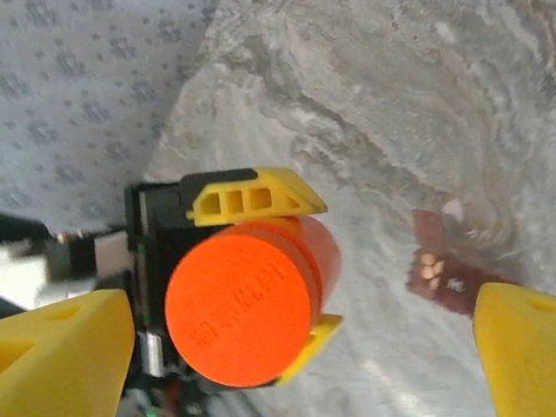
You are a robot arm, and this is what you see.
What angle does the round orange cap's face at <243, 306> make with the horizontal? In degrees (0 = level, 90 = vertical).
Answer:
36°
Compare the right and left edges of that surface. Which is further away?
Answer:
left
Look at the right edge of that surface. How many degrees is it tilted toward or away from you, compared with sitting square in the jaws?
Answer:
toward by 7°
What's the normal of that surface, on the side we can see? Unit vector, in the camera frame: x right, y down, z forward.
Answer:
[-0.17, 0.04, -0.99]
